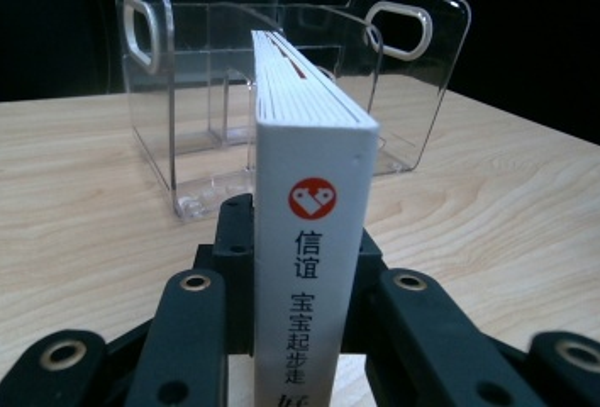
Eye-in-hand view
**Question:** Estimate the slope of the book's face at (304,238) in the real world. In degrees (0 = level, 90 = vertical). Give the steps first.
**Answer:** Normal (right, down, forward): x=0.07, y=0.44, z=-0.90
Up: x=0.14, y=-0.82, z=-0.55
Result: 82 degrees

